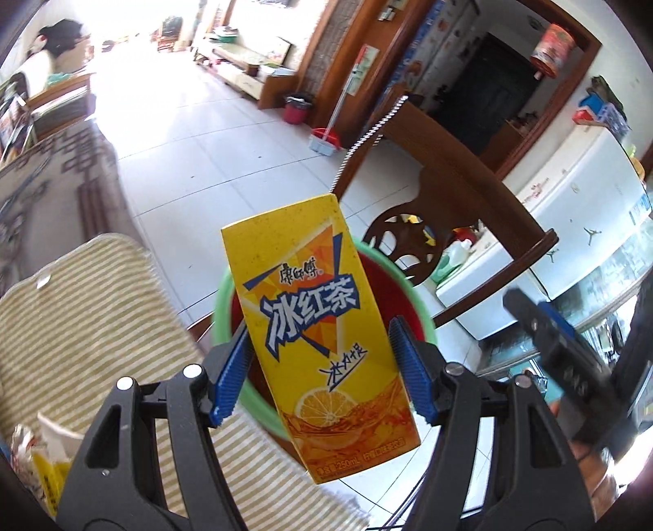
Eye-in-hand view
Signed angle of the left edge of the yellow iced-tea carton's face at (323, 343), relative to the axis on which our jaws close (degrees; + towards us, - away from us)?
4
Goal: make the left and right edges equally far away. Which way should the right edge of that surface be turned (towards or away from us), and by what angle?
Turn it 4° towards us
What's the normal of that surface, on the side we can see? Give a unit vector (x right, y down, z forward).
x=0.09, y=-0.18, z=-0.98
